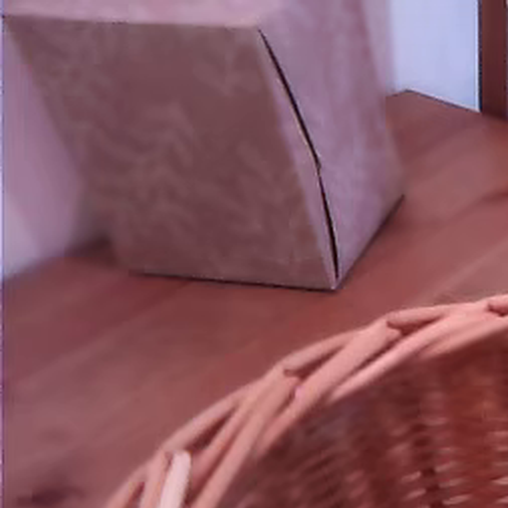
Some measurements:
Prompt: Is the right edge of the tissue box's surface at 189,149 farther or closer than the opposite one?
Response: closer

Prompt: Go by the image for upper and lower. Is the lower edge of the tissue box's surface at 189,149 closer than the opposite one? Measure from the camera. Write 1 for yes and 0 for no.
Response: 0

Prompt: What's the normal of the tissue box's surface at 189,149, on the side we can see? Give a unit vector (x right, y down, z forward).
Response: (-0.49, 0.56, -0.67)

